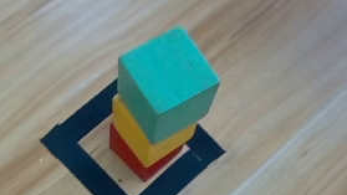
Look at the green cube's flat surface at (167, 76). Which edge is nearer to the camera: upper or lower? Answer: The lower edge
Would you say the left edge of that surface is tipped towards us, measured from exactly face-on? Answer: Yes
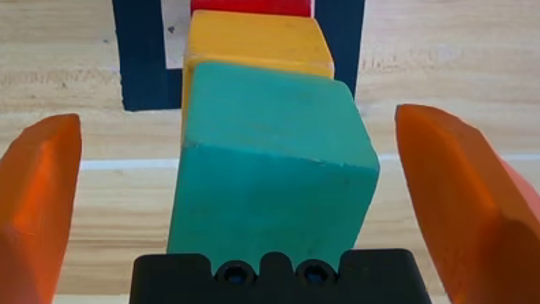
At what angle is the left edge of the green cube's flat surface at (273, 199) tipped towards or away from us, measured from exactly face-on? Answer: Towards us by 6 degrees
